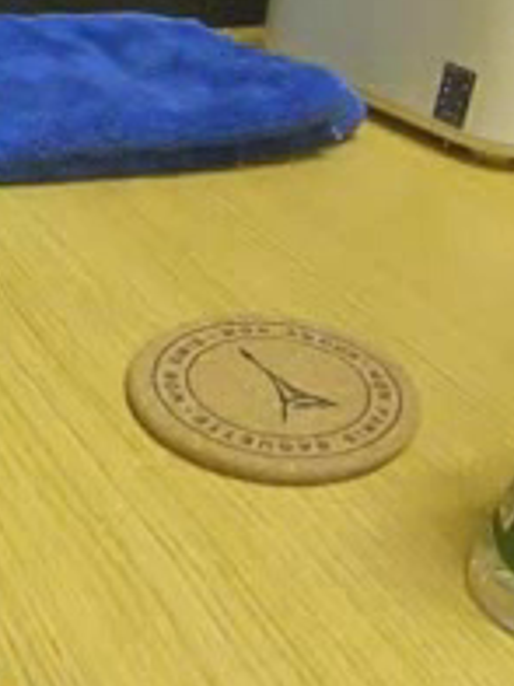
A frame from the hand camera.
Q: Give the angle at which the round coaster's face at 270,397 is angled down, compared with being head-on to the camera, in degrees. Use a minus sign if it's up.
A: -56
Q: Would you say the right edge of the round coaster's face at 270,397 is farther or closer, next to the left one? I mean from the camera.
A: Farther.
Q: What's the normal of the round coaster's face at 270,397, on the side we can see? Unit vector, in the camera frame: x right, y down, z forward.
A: x=0.21, y=-0.83, z=-0.51
